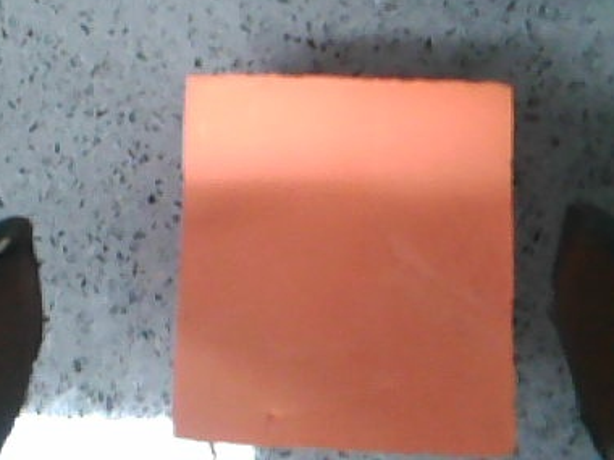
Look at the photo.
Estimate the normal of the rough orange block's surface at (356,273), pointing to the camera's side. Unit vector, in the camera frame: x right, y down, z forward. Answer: (0.02, 0.01, -1.00)
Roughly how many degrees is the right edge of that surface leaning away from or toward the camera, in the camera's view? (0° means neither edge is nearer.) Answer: away from the camera by 4 deg
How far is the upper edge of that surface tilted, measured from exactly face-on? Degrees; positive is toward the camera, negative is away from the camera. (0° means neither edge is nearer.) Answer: 3
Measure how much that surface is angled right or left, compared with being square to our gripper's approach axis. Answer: right by 2 deg
